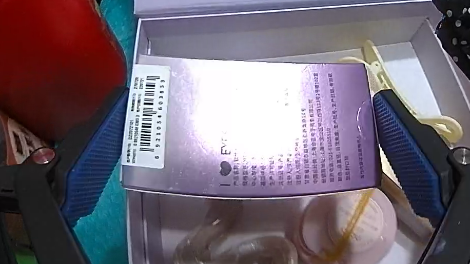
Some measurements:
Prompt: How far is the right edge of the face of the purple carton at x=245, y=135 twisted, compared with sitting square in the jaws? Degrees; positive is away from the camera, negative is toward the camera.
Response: 5

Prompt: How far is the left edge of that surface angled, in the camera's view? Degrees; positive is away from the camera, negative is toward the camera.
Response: -5

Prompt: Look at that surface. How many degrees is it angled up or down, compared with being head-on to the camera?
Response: Up by 10 degrees

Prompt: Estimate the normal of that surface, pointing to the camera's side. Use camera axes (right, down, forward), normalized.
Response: (0.06, -0.18, -0.98)

